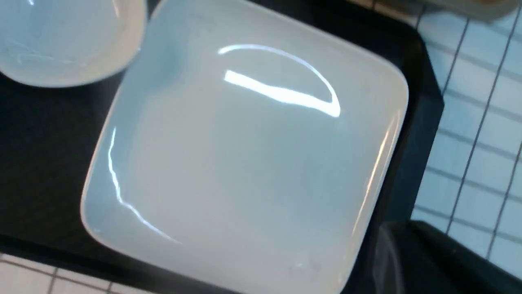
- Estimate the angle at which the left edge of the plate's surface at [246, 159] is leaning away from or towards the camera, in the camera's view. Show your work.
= Normal (right, down, forward): x=0.08, y=-0.02, z=-1.00
Result: towards by 2 degrees
